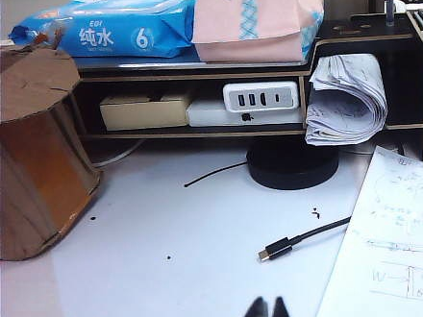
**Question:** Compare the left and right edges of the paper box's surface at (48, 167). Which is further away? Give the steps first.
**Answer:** Normal (right, down, forward): [0.95, -0.05, -0.32]
Result: right

